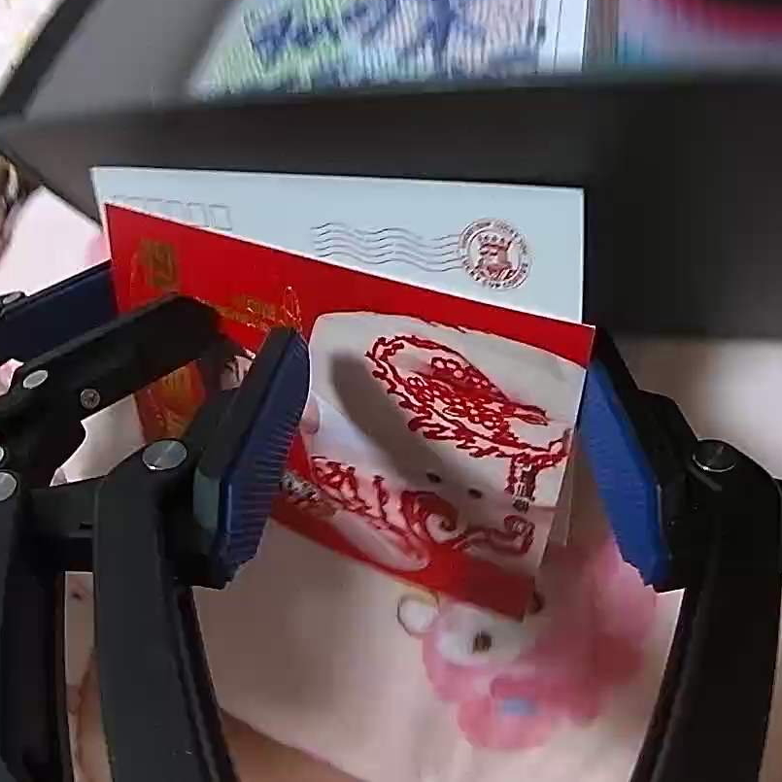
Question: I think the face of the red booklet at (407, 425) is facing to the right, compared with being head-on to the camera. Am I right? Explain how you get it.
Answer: Normal (right, down, forward): x=-0.49, y=0.49, z=-0.72
Result: no

